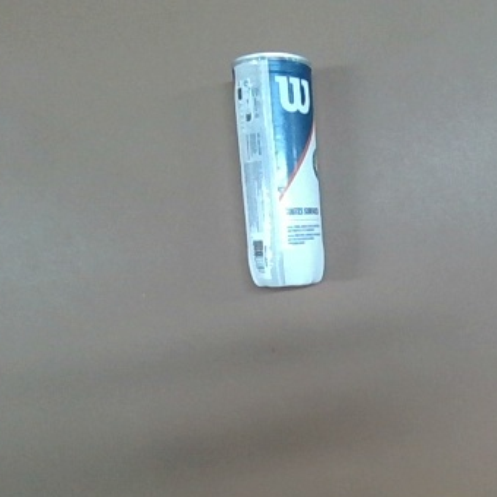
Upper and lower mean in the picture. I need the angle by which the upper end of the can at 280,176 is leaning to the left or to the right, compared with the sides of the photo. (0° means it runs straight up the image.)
left by 5 deg

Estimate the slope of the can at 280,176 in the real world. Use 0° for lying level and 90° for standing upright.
4 deg

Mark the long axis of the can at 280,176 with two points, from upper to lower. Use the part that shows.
268,53 and 291,286

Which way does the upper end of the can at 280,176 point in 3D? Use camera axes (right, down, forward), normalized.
[-0.09, -0.99, -0.07]

